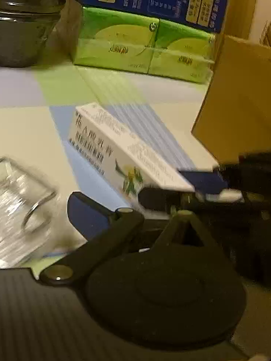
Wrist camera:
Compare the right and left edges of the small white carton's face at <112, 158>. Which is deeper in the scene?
the left edge

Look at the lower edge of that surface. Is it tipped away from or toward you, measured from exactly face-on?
away

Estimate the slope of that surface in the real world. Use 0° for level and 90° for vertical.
90°

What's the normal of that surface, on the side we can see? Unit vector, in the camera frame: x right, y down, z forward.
x=-0.62, y=0.33, z=-0.71

